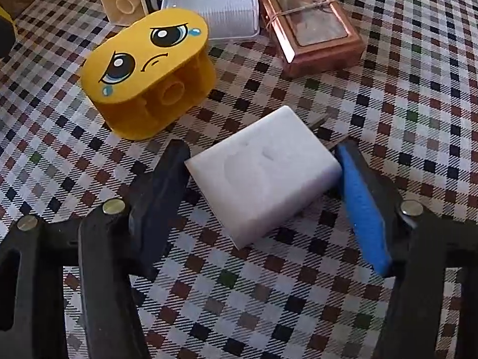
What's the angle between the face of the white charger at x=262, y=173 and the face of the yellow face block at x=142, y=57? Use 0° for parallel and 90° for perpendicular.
1°

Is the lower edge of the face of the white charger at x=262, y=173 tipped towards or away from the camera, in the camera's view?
Towards

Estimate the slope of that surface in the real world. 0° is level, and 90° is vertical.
1°

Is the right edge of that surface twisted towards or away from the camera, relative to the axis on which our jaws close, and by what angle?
0°

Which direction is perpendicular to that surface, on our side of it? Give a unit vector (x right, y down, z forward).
[-0.06, -0.34, -0.94]

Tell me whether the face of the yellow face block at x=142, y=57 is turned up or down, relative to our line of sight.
Up

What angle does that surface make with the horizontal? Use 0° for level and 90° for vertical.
0°

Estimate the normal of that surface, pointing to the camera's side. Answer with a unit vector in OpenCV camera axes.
[-0.05, -0.32, -0.95]

